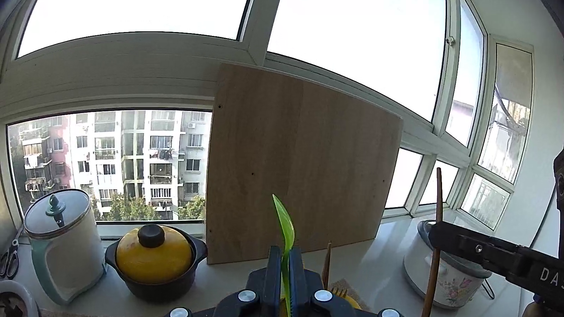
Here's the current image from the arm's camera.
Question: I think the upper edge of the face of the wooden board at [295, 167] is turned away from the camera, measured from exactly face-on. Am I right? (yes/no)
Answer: No

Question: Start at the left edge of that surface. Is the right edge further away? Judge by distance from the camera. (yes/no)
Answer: Yes

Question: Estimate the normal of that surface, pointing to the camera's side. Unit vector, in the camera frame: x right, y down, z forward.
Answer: (0.44, 0.18, -0.88)

